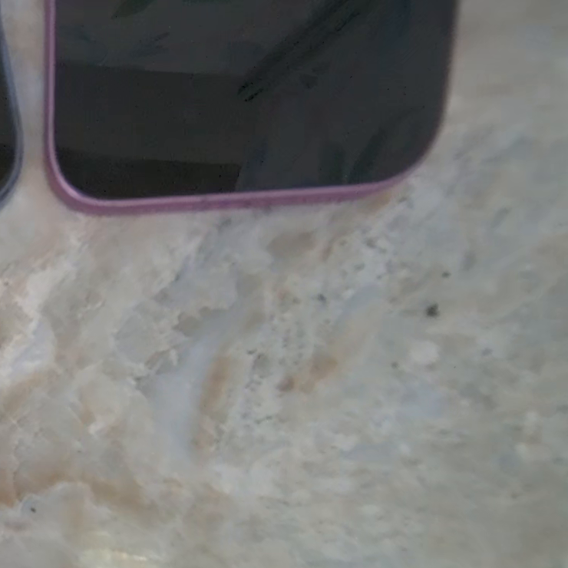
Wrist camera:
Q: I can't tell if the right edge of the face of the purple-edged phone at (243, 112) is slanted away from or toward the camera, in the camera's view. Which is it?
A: Away from the camera
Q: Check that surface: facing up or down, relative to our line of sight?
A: Up
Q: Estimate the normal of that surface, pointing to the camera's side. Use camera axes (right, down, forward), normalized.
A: [0.45, -0.09, -0.89]
